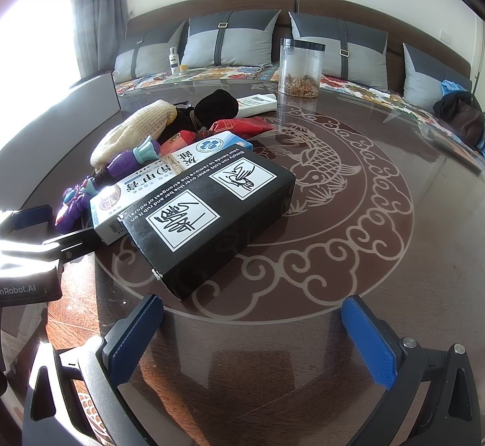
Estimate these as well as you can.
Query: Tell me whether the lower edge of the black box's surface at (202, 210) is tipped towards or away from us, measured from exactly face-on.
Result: towards
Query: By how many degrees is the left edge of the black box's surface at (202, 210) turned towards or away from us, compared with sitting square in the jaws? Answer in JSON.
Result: {"direction": "towards", "degrees": 2}
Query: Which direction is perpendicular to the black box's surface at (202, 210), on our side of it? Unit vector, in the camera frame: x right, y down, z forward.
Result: (0.00, -0.61, -0.79)
